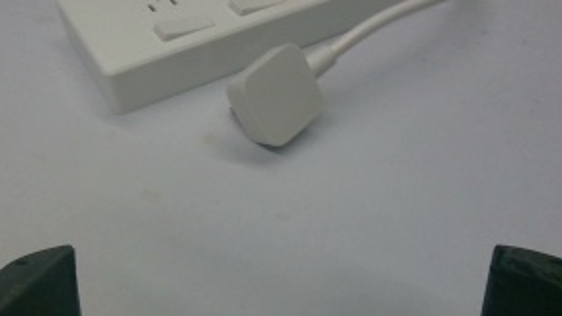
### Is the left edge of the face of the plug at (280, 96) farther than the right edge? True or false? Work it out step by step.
Normal (right, down, forward): [0.55, 0.12, -0.83]
Result: false

